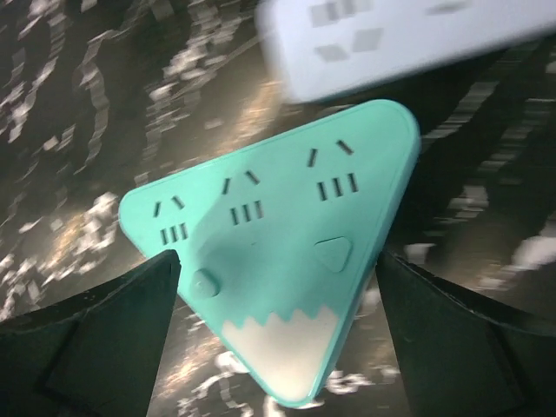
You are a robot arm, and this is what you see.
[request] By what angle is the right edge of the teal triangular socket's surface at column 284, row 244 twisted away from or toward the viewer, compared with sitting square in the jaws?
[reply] toward by 22°
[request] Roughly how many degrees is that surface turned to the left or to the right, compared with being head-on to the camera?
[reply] left by 22°
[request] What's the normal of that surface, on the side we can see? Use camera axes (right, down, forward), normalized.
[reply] [-0.39, 0.05, -0.92]
